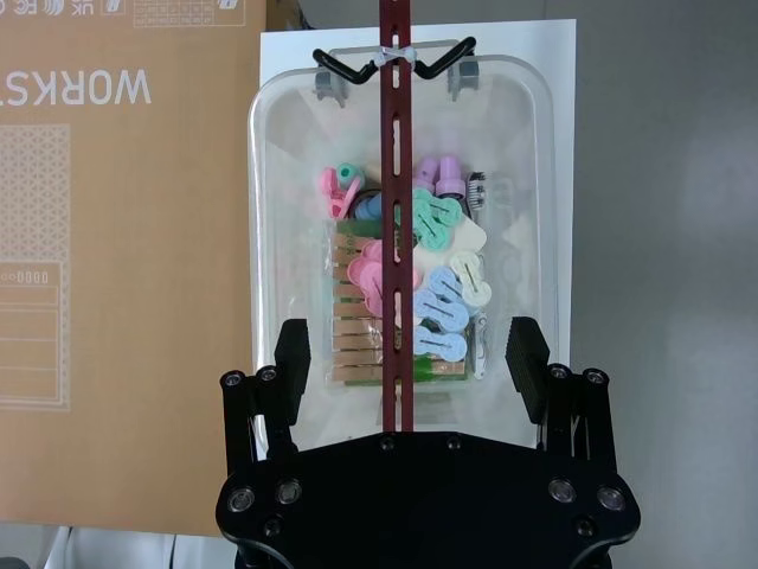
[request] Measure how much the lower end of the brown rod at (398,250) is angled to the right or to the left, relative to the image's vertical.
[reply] 0°
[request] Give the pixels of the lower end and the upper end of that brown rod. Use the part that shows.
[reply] (398,430) and (396,59)
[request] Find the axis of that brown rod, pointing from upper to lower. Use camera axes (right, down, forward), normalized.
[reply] [0.01, 1.00, 0.01]
